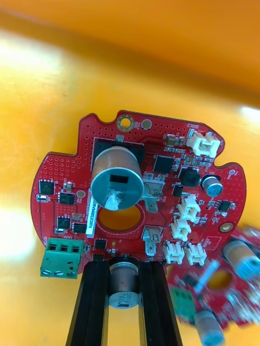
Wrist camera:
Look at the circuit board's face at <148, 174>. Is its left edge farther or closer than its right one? Closer.
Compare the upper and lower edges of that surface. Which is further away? Lower.
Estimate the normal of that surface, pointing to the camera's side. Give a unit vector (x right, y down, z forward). [0.13, 0.44, -0.89]
